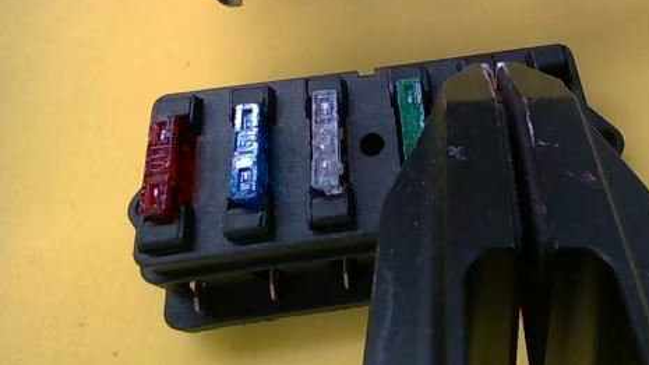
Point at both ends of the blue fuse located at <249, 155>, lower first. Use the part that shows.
<248, 209> and <249, 103>
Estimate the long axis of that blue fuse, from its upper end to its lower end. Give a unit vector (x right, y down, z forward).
(0.09, 0.90, -0.42)
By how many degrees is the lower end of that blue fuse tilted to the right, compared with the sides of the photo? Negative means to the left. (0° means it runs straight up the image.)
-1
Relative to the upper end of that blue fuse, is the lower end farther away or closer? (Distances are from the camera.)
closer
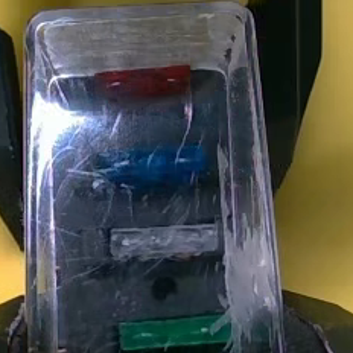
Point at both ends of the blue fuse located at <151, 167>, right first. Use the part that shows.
<206, 166> and <98, 168>
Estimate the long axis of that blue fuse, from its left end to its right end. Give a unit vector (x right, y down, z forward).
(0.98, -0.01, 0.20)
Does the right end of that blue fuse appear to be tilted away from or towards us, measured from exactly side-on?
away from us
